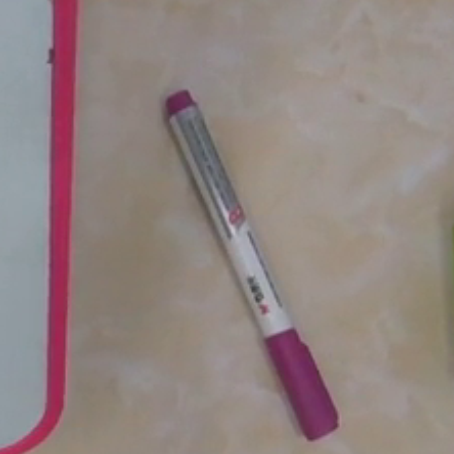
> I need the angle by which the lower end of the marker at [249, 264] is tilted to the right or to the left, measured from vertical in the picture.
Right by 24°
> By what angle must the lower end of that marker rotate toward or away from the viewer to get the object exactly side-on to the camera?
Turn it away from the viewer by 4°
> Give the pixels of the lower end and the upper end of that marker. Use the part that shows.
[326, 435] and [173, 94]
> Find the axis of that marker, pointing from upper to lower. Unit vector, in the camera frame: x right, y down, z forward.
x=0.41, y=0.91, z=-0.12
